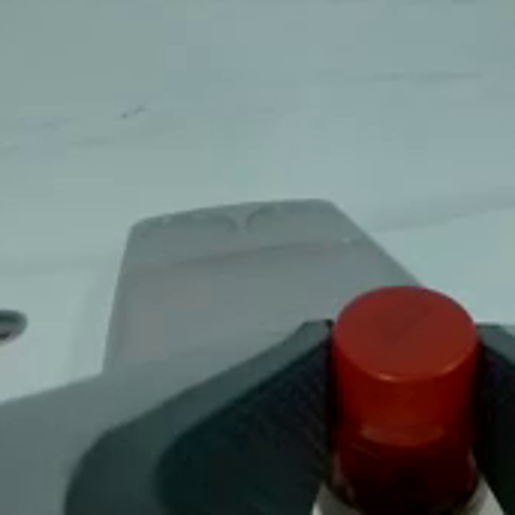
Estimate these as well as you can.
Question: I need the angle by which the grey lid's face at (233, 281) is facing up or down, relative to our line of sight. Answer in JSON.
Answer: {"direction": "up", "degrees": 62}

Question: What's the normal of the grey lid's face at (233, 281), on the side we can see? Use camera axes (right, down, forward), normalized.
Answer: [-0.07, -0.90, -0.43]

